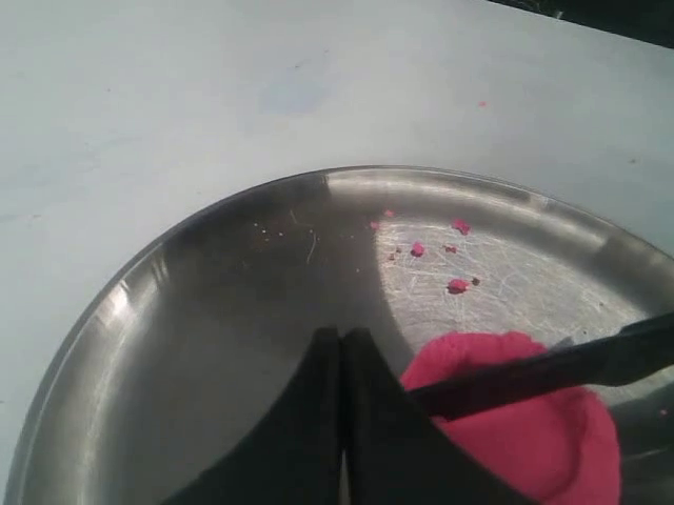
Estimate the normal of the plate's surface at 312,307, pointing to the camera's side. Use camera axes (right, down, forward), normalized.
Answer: x=0.14, y=-0.68, z=-0.72
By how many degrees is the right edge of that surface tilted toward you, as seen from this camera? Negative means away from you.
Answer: -7
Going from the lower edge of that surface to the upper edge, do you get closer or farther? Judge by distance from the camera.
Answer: Farther
